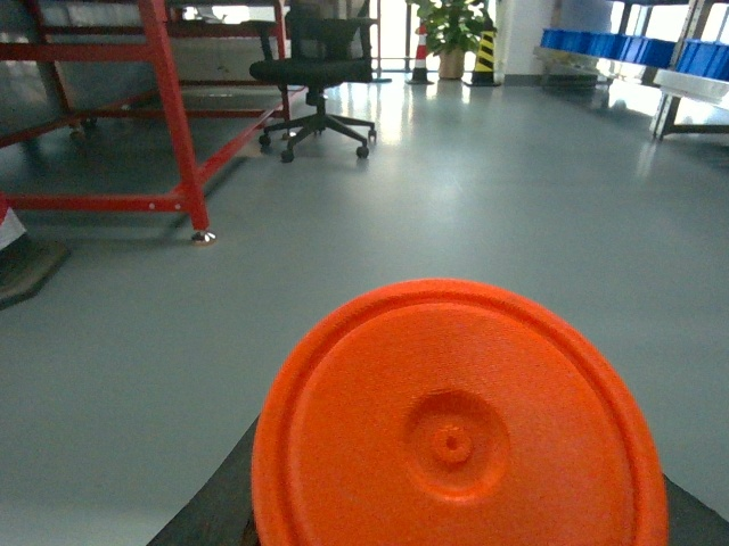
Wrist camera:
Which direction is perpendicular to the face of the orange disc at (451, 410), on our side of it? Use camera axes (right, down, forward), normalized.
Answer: (-0.04, -0.15, -0.99)
